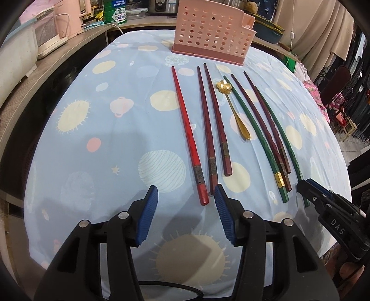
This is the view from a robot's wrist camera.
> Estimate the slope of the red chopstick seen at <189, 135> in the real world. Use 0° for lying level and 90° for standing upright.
0°.
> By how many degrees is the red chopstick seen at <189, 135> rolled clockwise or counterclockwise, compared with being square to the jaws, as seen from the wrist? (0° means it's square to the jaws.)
14° counterclockwise.
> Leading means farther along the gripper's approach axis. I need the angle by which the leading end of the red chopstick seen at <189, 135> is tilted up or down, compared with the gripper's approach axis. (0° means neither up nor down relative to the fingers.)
47° up.
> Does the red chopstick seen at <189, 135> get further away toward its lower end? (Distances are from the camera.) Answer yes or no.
No.
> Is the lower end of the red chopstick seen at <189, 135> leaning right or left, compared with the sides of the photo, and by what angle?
14° right.
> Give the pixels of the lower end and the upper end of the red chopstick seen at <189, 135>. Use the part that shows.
<205, 205> and <172, 66>
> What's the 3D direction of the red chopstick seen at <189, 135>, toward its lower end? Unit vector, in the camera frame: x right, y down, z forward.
[0.18, 0.87, -0.46]
